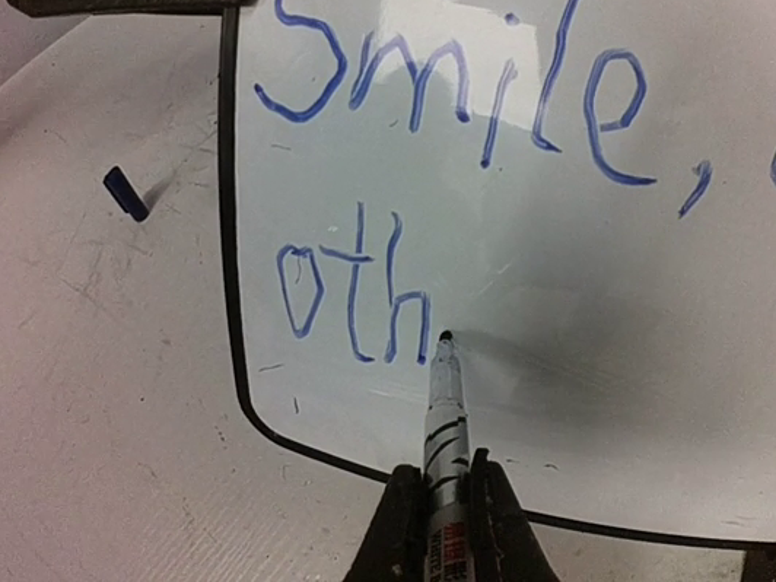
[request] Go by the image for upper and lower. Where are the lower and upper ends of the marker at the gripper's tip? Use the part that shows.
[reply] <449, 581> and <444, 331>
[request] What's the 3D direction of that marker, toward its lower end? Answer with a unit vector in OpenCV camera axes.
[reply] x=-0.09, y=0.42, z=-0.90
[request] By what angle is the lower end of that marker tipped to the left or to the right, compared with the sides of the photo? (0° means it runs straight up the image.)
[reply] to the right by 1°
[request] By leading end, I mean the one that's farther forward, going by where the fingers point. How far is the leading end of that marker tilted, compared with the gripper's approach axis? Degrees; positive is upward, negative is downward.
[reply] -8
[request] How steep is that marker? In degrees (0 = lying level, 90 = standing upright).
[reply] 36°
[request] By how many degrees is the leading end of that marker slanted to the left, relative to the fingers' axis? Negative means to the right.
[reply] 1
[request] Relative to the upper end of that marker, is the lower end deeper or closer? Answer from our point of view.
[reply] closer
